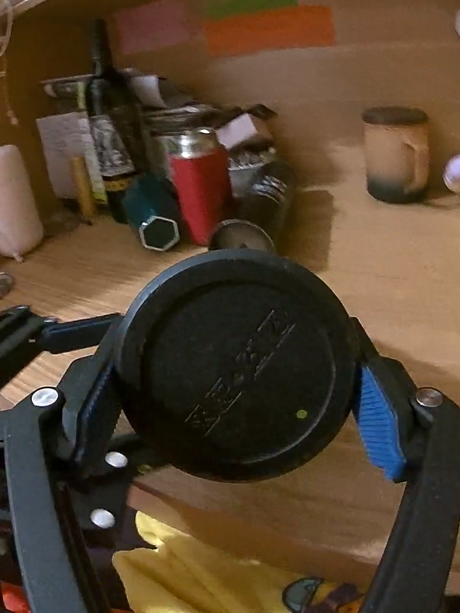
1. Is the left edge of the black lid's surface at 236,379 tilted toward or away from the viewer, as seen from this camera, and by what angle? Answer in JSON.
{"direction": "toward", "degrees": 1}
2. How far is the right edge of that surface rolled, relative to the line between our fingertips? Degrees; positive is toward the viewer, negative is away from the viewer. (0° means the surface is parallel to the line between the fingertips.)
0
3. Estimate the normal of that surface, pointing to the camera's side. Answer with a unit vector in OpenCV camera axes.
[0.00, 0.06, -1.00]
